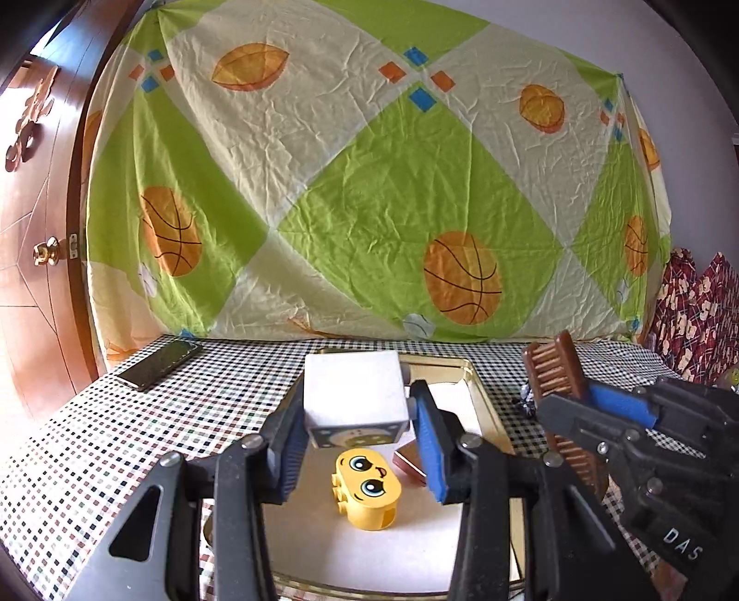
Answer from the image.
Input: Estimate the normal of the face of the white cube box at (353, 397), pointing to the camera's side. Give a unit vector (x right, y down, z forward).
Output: (0.02, -0.67, -0.74)
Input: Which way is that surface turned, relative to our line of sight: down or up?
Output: Up.
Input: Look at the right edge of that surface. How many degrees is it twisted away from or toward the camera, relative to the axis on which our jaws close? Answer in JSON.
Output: {"direction": "toward", "degrees": 1}
